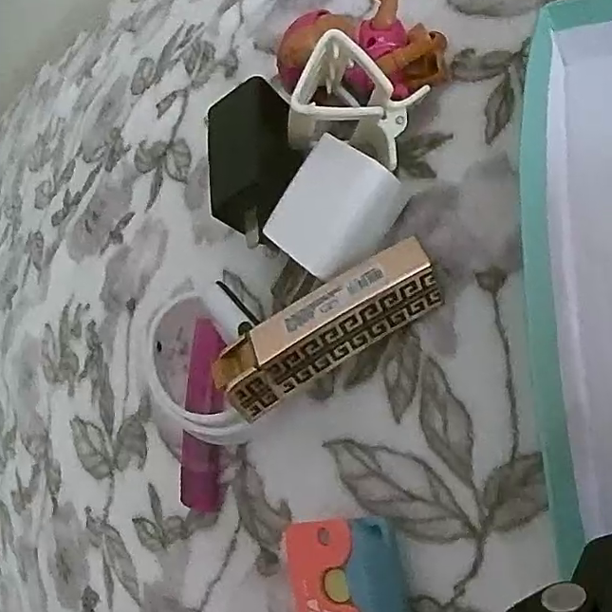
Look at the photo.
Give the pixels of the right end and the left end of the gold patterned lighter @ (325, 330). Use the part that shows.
(432, 265) and (224, 401)

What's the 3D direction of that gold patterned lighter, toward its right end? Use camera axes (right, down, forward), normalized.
x=0.87, y=-0.49, z=-0.10

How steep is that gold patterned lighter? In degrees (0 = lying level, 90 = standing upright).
19 degrees.

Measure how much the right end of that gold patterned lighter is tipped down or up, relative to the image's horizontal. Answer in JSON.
{"direction": "up", "degrees": 33}

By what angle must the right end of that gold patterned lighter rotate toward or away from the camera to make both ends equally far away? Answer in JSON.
{"turn": "away", "degrees": 5}

